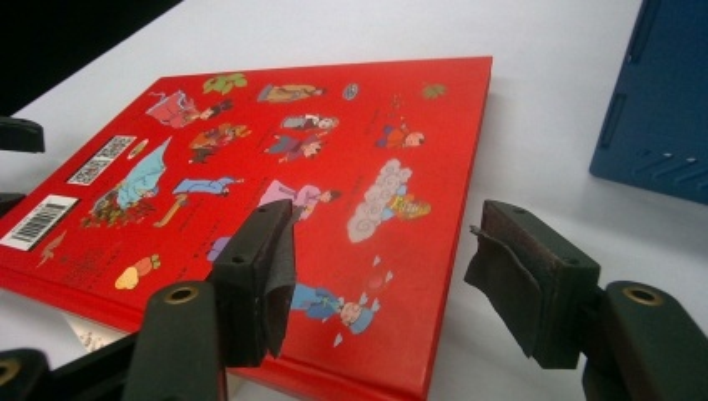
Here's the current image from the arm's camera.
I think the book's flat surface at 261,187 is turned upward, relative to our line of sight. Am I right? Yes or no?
Yes.

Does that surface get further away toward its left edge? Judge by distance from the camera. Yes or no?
Yes.

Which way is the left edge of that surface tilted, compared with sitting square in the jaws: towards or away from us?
Away from us.

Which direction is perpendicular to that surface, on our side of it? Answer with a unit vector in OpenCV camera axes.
x=-0.24, y=-0.65, z=-0.72

